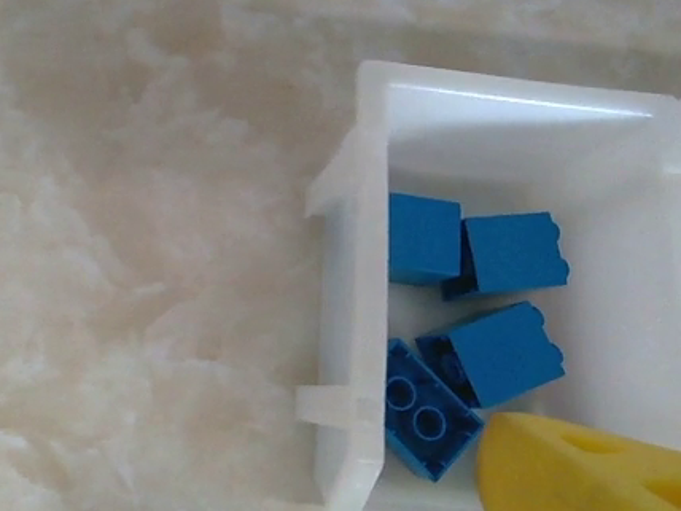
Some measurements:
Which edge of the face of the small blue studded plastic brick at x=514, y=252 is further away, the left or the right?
Right
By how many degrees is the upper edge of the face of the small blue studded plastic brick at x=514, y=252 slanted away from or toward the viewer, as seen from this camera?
13° away
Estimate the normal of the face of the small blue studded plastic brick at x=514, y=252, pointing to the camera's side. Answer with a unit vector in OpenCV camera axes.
x=0.33, y=-0.18, z=-0.93
